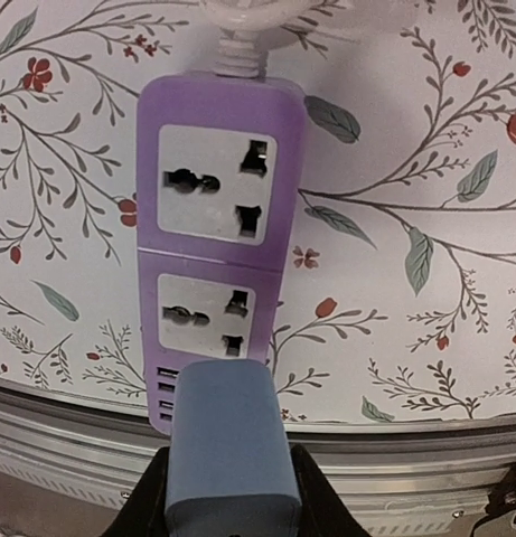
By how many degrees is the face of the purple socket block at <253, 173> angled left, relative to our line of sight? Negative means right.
6
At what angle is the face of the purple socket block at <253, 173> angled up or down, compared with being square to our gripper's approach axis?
Down by 5 deg.
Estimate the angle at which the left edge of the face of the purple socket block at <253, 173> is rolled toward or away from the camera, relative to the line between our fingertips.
Away from the camera by 10 deg.
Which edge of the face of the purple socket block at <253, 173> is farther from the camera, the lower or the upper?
The lower edge.
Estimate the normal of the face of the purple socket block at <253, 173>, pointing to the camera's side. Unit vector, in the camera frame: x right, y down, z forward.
x=-0.10, y=0.49, z=-0.87
